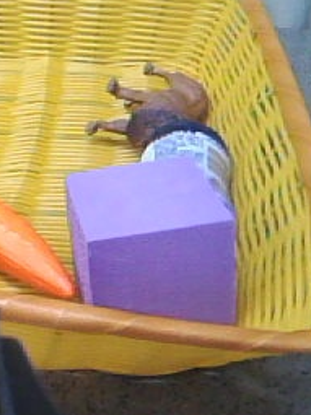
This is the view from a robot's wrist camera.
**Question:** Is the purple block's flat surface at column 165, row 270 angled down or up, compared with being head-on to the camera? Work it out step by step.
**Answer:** Normal (right, down, forward): x=0.22, y=0.38, z=-0.90
Result: down

